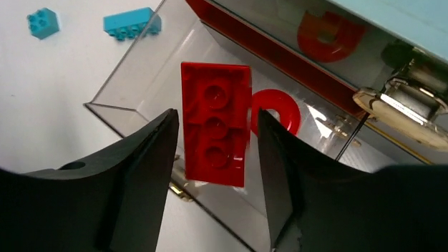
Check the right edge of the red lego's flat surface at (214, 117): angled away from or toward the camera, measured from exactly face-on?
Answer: toward the camera
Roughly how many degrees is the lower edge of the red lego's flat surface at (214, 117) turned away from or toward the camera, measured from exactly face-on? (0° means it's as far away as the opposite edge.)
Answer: 12 deg away from the camera
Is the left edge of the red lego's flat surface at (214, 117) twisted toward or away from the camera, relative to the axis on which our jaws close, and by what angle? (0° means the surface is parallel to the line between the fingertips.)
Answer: 8 deg away from the camera
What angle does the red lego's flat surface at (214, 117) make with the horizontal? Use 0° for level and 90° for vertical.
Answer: 17 deg
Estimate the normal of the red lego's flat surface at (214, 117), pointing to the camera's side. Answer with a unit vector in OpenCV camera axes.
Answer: x=-0.15, y=0.22, z=-0.96
